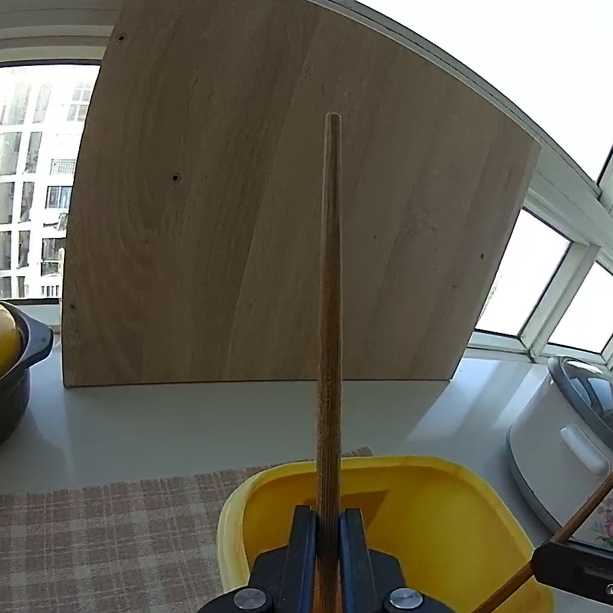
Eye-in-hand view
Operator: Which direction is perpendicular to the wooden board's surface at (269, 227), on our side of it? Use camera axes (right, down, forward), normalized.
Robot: [0.44, 0.37, -0.82]
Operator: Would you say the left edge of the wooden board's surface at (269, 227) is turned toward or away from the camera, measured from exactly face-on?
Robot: Toward the camera
